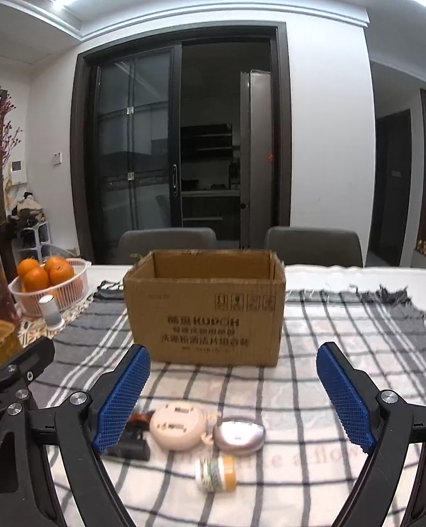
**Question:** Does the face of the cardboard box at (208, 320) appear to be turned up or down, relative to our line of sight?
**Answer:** down

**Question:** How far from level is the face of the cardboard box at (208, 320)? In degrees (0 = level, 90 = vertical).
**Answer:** 90°

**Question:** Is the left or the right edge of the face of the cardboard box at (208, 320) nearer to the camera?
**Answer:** right

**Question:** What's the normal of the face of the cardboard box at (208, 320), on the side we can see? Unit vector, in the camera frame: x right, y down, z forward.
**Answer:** x=-0.12, y=0.34, z=-0.93

